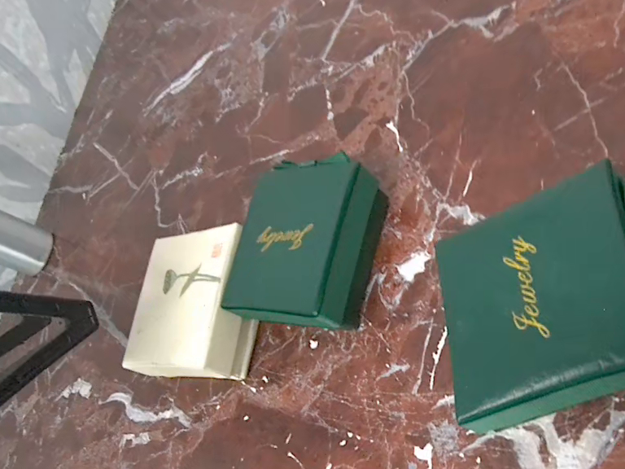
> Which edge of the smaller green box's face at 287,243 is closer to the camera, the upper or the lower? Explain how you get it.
Normal (right, down, forward): [-0.69, -0.42, -0.60]
Result: the lower edge
